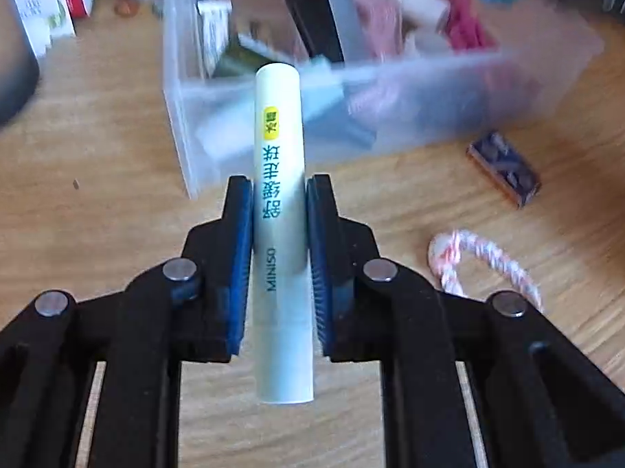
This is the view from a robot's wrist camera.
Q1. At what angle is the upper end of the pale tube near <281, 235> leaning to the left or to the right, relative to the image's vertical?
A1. 2 deg left

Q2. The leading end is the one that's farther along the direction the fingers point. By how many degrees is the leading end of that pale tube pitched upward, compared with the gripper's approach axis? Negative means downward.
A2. 48

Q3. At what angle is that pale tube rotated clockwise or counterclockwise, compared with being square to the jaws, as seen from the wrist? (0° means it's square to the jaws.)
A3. 3 deg CCW

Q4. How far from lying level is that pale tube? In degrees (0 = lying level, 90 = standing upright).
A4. 19 deg

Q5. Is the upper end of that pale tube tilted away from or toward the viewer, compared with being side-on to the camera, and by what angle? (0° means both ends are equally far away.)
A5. 7 deg away

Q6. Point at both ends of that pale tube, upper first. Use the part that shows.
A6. <275, 63> and <288, 403>

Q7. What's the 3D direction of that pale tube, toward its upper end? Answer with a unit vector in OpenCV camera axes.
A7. (-0.06, -0.99, 0.10)

